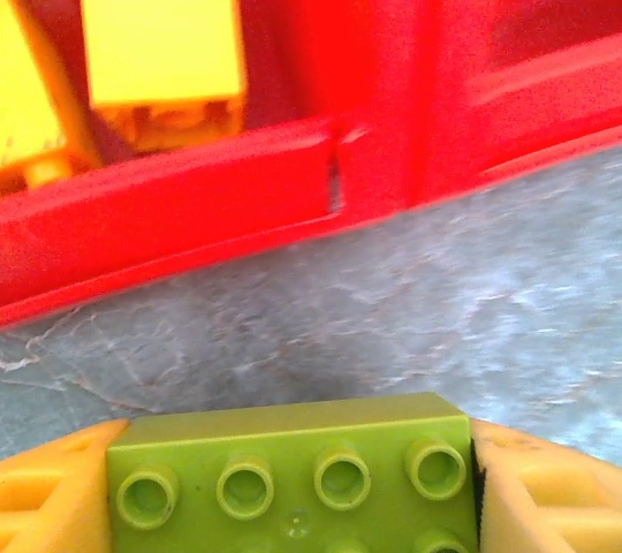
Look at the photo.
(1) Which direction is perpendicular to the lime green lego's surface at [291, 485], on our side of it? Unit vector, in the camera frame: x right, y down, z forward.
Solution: (0.04, -0.09, -1.00)
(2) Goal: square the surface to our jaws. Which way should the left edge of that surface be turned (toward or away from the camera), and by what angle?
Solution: turn it 2 degrees away from the camera
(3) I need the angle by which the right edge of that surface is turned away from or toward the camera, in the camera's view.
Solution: 0 degrees
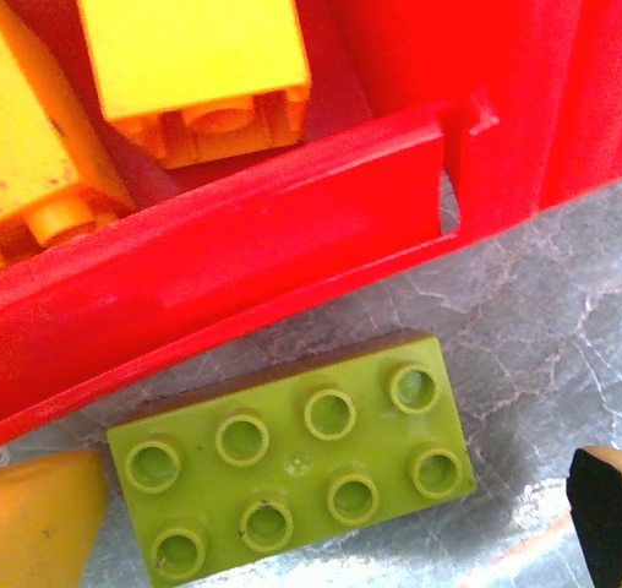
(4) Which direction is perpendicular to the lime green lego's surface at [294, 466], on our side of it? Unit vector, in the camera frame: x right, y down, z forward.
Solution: (0.07, 0.01, -1.00)
